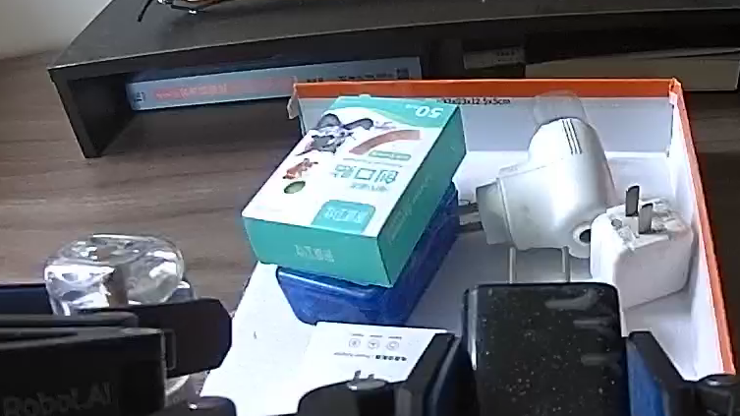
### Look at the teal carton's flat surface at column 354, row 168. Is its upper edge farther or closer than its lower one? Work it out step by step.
Normal (right, down, forward): [-0.21, -0.76, -0.62]
Result: farther

